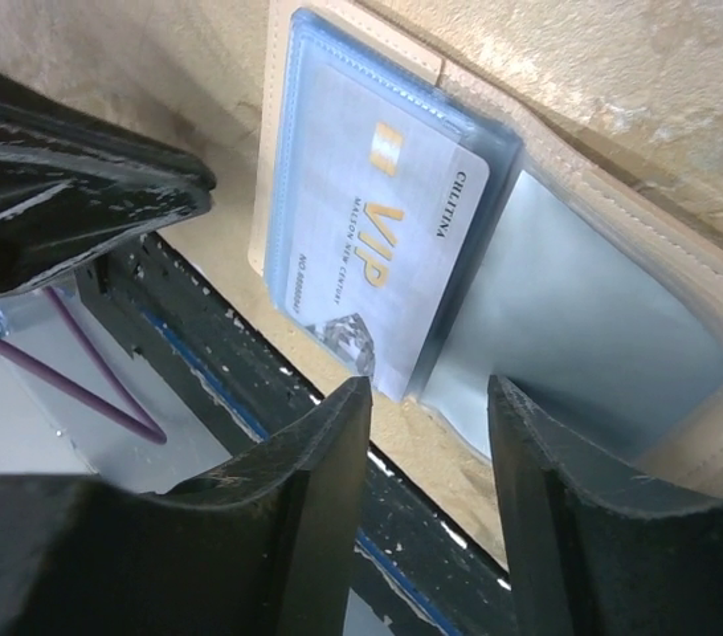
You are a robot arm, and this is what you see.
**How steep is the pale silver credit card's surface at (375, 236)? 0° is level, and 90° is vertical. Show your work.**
Normal (right, down, forward): [-0.68, 0.43, -0.60]
Up: [-0.69, 0.40, -0.60]
Result: 2 degrees

